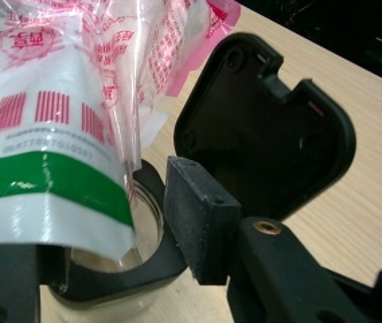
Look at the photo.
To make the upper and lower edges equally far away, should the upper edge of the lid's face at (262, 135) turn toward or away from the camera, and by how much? turn it 7° away from the camera
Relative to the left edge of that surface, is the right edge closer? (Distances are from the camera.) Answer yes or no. yes
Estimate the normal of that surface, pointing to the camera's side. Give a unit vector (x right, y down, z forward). x=-0.79, y=0.14, z=-0.60
